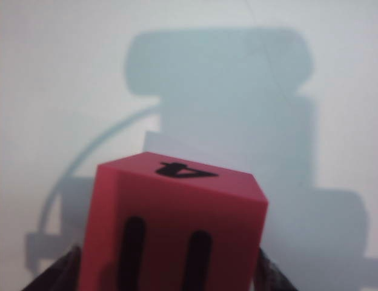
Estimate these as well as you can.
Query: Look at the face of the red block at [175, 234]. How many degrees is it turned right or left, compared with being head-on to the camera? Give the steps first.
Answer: Normal (right, down, forward): (-0.12, 0.03, -0.99)
Result: 10° left
